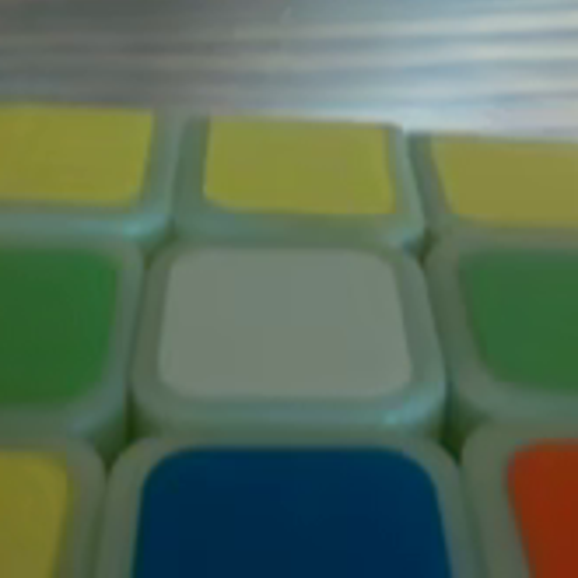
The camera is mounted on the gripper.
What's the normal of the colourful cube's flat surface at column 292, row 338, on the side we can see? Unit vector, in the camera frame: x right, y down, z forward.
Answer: (0.06, -0.74, -0.67)
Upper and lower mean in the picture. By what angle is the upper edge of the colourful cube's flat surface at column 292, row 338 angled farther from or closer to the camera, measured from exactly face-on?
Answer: 46° farther from the camera
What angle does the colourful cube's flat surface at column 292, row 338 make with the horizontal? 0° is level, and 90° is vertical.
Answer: 81°
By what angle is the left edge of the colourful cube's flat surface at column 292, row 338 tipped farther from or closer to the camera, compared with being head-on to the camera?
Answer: 5° closer to the camera
